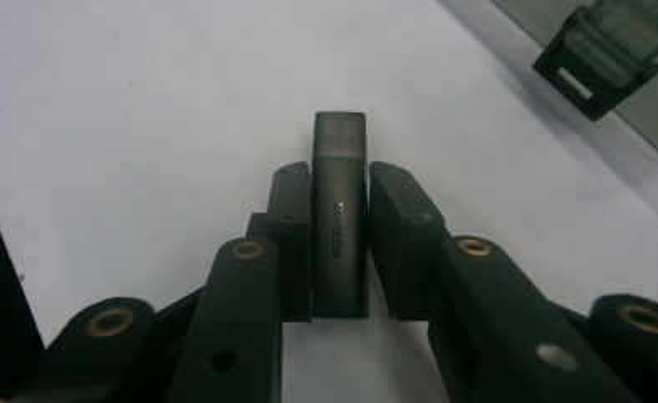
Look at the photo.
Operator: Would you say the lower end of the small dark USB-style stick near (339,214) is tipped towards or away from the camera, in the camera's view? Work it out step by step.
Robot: Ends: lower (341,318); upper (337,112)
Axis, upper to lower (right, down, forward): (0.01, 0.97, -0.25)
Result: Towards.
